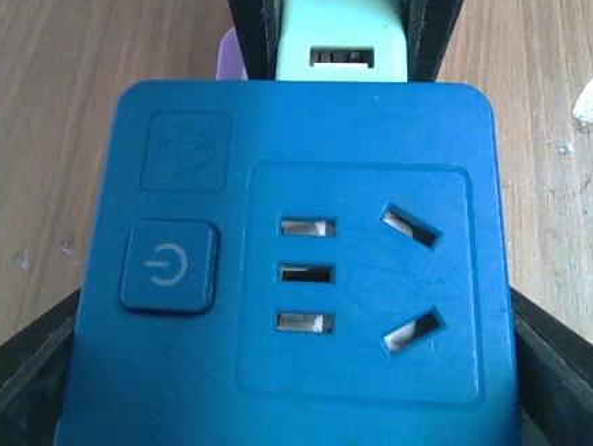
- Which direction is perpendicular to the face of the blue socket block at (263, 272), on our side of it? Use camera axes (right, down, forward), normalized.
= (-0.06, -0.19, -0.98)
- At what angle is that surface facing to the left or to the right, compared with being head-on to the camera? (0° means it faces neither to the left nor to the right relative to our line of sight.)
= To the left by 7 degrees.
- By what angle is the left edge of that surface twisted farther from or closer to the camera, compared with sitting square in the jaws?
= Farther from the camera by 4 degrees.
